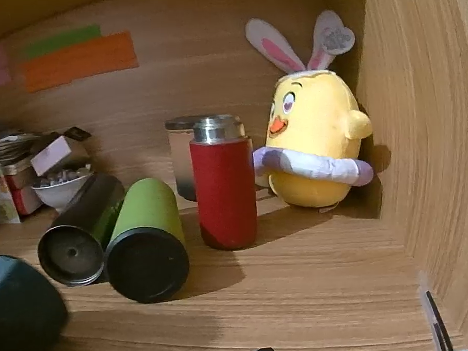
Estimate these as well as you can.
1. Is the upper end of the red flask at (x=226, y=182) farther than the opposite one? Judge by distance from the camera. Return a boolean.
false
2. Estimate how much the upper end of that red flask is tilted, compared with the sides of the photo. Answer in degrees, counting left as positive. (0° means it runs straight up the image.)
6
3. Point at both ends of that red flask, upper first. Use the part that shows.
(x=217, y=115) and (x=231, y=249)
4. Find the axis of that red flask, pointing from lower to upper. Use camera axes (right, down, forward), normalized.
(-0.08, -0.97, -0.24)
